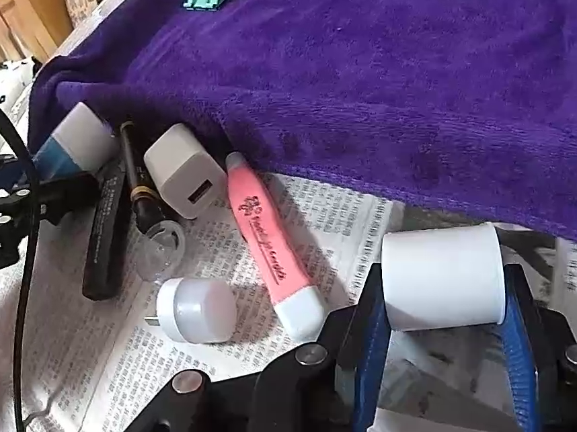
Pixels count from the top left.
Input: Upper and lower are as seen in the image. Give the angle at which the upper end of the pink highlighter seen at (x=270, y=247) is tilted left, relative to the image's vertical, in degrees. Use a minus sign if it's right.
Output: 25
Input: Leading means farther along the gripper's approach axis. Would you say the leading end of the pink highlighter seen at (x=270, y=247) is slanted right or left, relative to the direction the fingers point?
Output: Left
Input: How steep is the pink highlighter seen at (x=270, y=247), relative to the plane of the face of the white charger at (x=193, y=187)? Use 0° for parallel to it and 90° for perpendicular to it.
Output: 77°
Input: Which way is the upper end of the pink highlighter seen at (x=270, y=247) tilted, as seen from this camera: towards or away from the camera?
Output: Away
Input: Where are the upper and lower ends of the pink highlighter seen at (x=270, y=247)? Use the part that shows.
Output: (x=231, y=154) and (x=317, y=336)
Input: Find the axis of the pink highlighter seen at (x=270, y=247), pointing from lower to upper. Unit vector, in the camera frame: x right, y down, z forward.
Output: (-0.37, -0.70, 0.61)
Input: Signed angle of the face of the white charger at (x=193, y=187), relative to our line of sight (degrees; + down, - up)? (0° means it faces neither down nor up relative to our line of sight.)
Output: 32
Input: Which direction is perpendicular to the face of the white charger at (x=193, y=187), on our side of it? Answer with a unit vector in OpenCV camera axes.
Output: (0.52, 0.54, -0.66)
